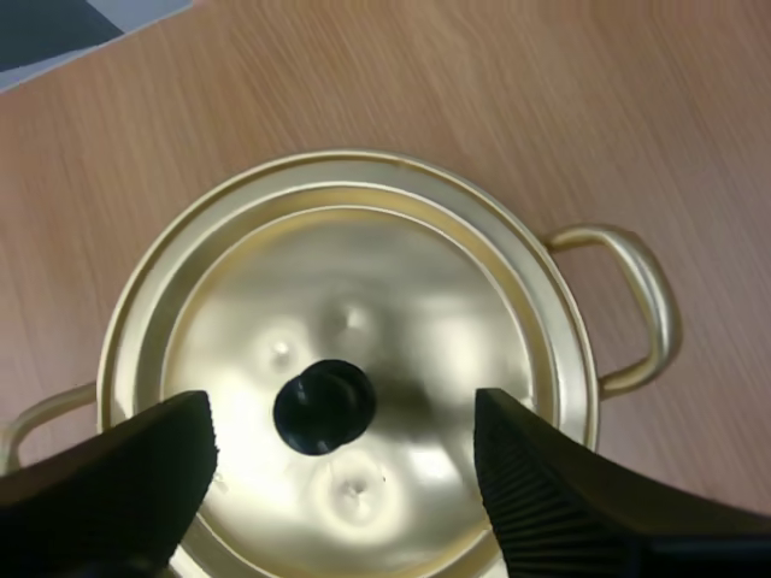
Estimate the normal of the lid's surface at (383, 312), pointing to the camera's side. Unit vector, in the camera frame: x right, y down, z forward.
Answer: x=-0.16, y=-0.08, z=-0.98
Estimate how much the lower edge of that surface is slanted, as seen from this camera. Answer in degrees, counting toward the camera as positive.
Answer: 2
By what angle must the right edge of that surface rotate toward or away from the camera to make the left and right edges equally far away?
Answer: Turn it 10° away from the camera.
